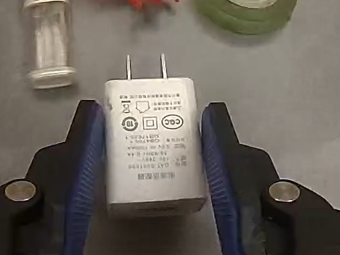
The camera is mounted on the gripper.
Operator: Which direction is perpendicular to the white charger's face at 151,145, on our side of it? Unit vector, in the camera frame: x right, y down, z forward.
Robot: (0.08, -0.34, -0.94)
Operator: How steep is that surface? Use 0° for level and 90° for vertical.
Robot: 1 degree
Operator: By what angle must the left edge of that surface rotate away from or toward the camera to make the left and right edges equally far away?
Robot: Turn it 2 degrees away from the camera
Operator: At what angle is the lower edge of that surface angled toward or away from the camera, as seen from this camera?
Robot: 17 degrees toward the camera
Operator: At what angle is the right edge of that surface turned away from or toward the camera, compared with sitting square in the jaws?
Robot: 1 degree away from the camera
